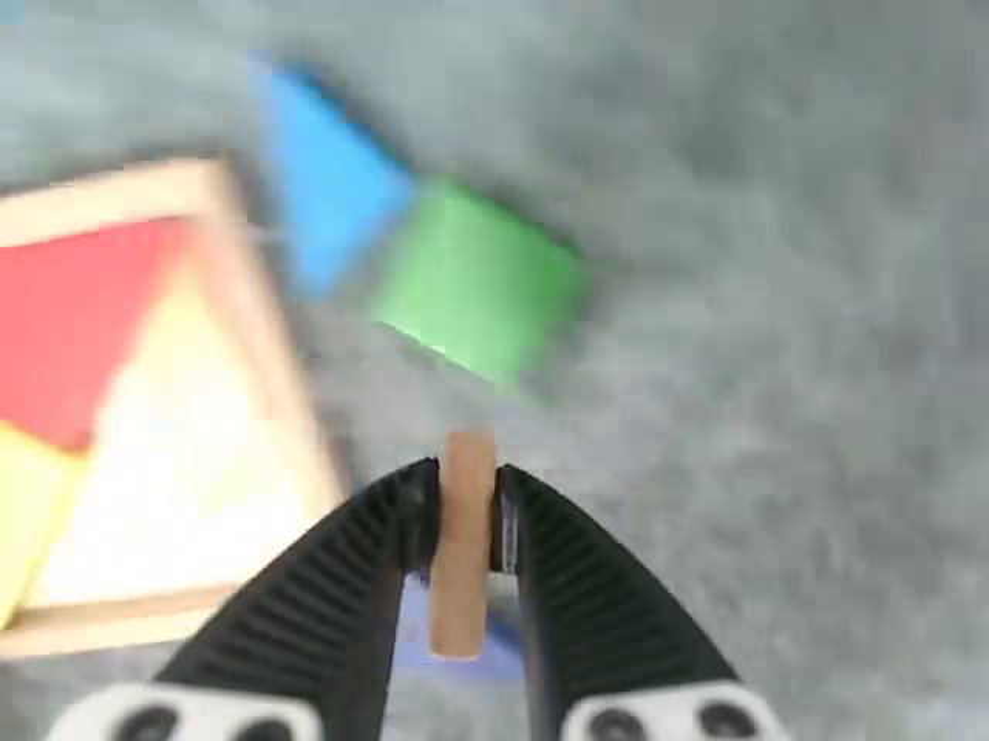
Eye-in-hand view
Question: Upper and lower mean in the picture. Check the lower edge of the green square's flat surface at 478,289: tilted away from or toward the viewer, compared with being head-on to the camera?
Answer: away

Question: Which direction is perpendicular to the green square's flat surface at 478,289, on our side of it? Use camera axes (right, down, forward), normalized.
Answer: [-0.20, 0.42, -0.89]

